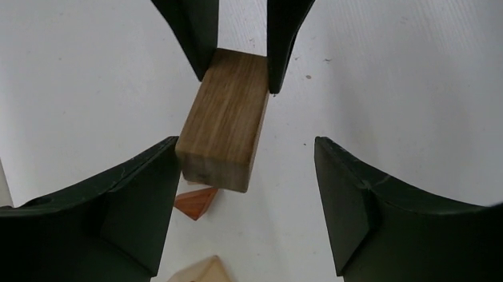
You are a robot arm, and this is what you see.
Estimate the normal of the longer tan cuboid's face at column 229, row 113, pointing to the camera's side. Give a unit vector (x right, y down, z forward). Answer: [0.00, -0.51, -0.86]
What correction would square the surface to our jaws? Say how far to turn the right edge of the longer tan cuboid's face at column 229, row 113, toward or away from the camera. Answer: turn it toward the camera by 1 deg
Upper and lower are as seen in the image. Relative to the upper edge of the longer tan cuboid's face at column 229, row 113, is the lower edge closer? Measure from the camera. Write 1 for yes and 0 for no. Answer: 1
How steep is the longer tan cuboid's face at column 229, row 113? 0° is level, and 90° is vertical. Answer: 43 deg
